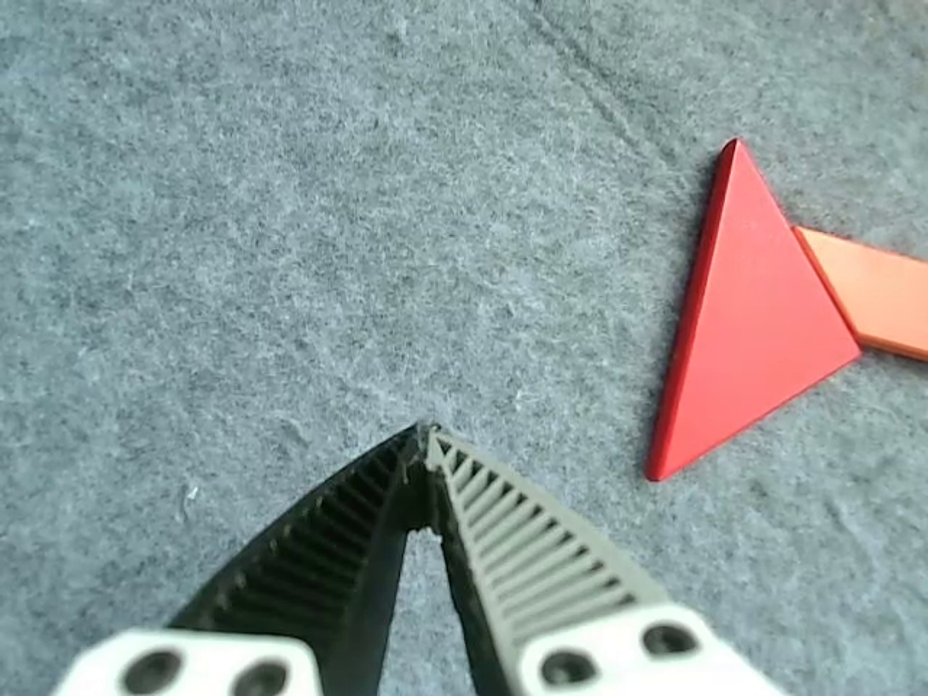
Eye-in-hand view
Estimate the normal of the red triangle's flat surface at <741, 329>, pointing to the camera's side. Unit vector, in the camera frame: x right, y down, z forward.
(0.12, -0.12, -0.99)
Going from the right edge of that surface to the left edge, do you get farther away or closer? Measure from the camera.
closer
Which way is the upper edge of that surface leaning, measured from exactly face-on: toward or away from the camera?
away from the camera
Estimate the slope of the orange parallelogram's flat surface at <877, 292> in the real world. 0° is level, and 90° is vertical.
1 degree
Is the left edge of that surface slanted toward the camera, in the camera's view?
yes
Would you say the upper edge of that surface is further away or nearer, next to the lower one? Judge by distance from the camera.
further away
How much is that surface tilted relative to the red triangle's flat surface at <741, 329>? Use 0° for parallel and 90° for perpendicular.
1 degree
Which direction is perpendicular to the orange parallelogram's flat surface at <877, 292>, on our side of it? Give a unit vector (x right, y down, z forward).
(0.13, -0.12, -0.98)
